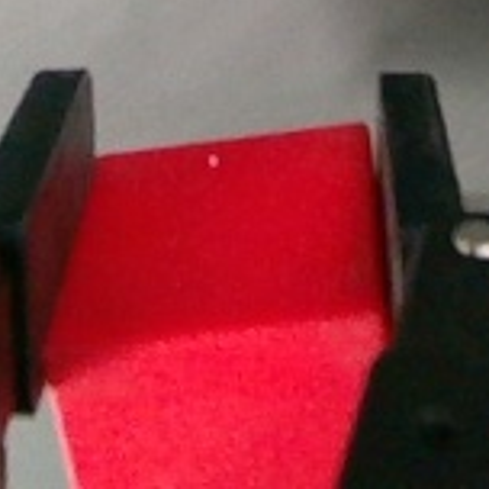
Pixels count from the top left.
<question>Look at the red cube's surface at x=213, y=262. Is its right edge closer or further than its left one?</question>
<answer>closer</answer>
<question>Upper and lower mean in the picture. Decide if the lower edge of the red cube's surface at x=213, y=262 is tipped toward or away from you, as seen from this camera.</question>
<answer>toward me</answer>
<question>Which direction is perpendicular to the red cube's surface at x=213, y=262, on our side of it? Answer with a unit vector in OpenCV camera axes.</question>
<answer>(-0.09, -0.70, -0.71)</answer>
